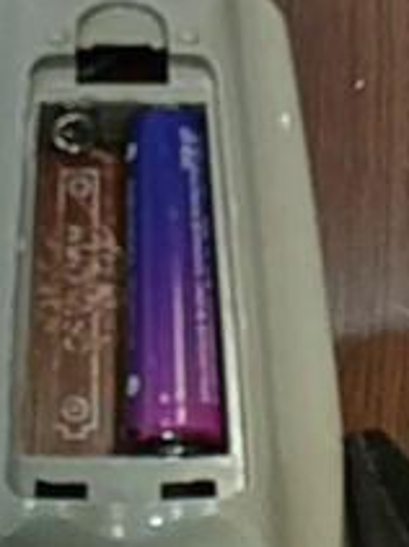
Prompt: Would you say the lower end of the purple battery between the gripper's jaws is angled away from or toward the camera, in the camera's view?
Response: toward the camera

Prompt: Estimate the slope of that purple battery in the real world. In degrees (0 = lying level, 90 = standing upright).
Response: 3 degrees

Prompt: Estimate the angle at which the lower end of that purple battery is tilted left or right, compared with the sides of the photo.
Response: 2 degrees right

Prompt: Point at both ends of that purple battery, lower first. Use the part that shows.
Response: (175, 453) and (166, 109)

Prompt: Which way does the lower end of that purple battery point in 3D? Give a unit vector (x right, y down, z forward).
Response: [0.05, 0.90, -0.42]

